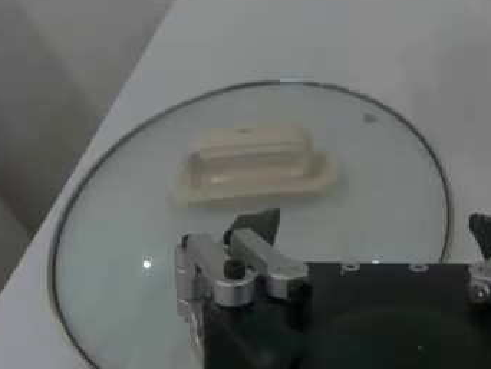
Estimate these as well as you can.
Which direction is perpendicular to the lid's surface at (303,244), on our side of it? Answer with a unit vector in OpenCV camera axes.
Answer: (-0.19, -0.66, -0.73)
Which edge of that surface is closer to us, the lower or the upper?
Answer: the lower edge
